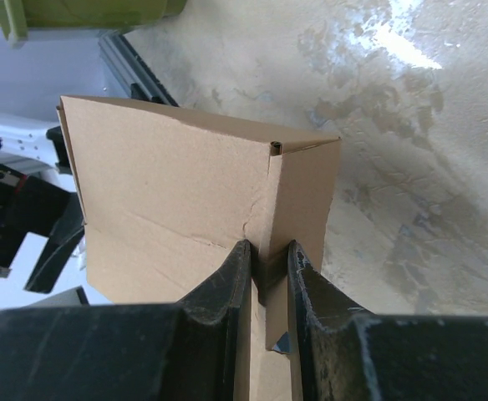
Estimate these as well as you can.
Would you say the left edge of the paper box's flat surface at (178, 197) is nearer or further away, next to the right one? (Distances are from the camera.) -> Further away
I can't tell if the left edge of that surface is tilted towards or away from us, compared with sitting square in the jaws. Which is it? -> Away
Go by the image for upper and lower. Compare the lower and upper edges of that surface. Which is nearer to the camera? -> Upper
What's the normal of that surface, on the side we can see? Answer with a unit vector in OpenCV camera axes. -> (-0.67, 0.23, -0.70)
